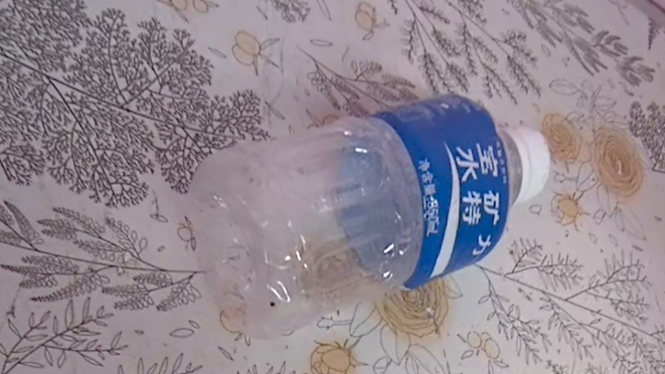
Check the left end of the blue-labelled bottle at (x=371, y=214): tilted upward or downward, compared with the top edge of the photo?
Down.
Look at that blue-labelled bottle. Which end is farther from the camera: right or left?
Right.
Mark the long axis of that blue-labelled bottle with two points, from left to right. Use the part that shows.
(x=208, y=287) and (x=545, y=135)
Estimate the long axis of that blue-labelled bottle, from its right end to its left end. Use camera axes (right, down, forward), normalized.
x=-0.82, y=0.30, z=-0.49
